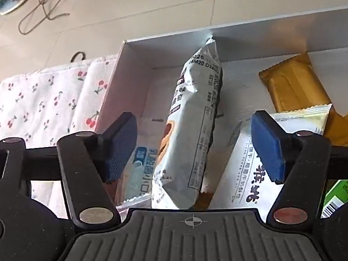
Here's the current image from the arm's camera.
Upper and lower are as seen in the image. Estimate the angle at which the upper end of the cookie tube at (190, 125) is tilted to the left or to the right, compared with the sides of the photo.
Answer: 14° right
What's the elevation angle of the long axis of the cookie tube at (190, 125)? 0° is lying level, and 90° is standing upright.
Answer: 15°
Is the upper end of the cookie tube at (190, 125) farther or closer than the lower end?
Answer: Farther
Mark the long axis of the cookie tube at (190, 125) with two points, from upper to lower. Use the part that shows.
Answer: (211, 38) and (169, 211)
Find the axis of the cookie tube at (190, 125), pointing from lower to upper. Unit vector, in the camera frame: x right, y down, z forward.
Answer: [0.23, -0.82, 0.53]
